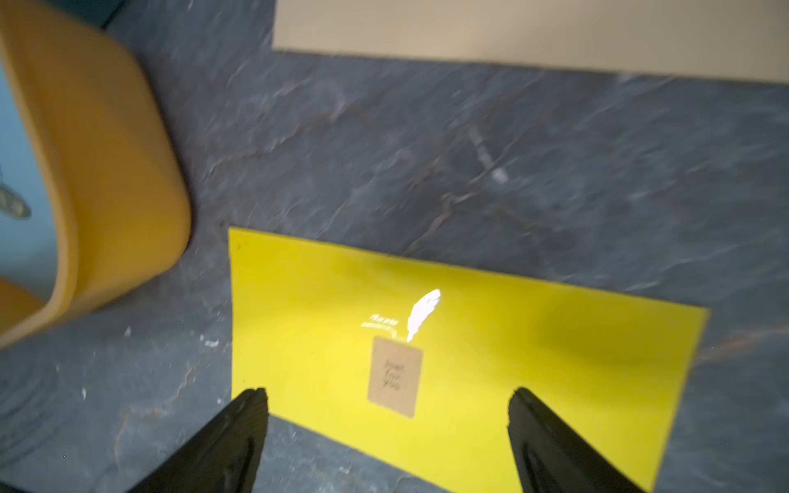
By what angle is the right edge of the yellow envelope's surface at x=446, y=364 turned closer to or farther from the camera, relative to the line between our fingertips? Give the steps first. Normal (right, down, forward): [-0.33, 0.16, -0.93]
Line between the fingertips: [1.00, 0.01, 0.02]
Result: 20 degrees closer to the camera
